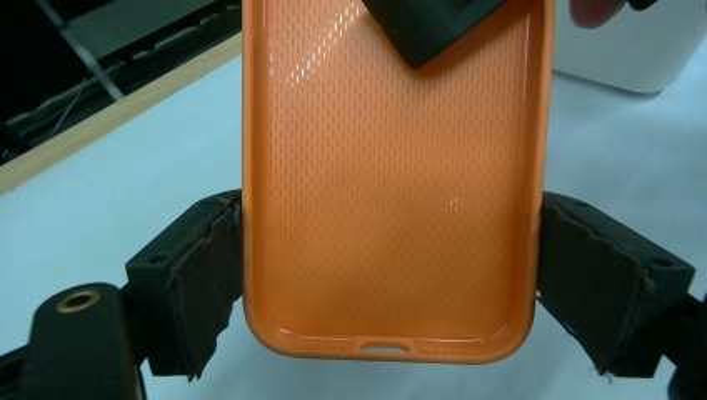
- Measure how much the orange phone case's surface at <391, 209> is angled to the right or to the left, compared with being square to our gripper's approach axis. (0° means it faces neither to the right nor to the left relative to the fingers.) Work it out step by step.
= Normal (right, down, forward): (-0.06, 0.00, -1.00)
Fingers: (0.00, -0.30, 0.95)
Result: to the left by 4 degrees
